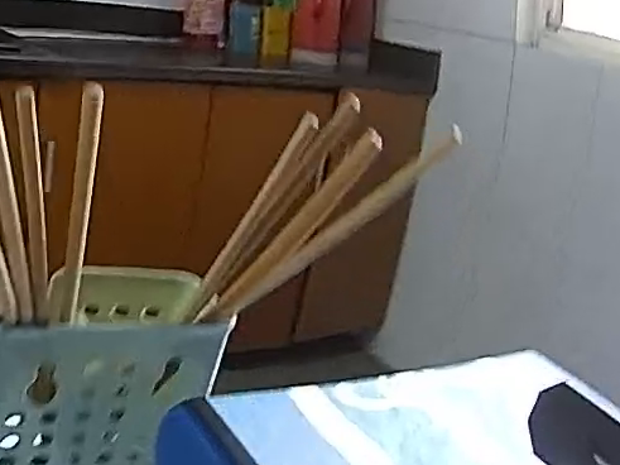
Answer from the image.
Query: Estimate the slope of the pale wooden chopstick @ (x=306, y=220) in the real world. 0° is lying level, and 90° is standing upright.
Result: 58 degrees
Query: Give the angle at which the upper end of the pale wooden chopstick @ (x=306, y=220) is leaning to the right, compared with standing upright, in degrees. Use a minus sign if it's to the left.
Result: 32
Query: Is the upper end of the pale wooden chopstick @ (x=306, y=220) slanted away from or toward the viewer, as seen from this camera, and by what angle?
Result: toward the viewer by 10 degrees
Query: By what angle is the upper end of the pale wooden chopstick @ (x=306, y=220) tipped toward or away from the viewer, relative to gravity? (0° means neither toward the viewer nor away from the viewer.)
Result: away from the viewer by 2 degrees
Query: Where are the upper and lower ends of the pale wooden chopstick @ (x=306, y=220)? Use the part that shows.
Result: (x=380, y=135) and (x=228, y=303)
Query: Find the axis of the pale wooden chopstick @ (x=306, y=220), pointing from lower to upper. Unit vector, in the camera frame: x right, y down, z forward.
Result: [0.69, -0.70, -0.18]
